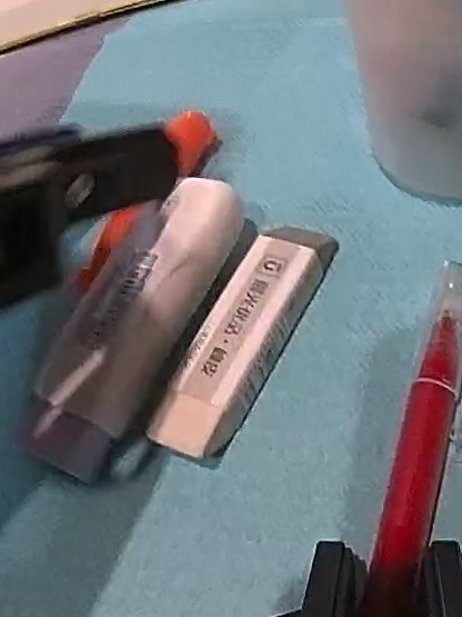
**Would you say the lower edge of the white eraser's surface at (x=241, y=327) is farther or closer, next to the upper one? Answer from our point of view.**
Closer

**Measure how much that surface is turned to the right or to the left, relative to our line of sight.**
Left by 14 degrees

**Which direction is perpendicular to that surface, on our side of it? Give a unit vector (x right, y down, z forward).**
x=-0.22, y=-0.55, z=-0.81

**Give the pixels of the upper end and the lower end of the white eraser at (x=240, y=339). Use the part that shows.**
(x=306, y=222) and (x=178, y=458)

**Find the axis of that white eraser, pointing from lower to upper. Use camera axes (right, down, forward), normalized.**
x=0.46, y=-0.79, z=0.40

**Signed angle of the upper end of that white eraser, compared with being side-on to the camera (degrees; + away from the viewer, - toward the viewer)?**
23

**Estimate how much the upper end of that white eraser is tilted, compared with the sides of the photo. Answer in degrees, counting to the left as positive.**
-29

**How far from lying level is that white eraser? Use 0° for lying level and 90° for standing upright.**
0 degrees

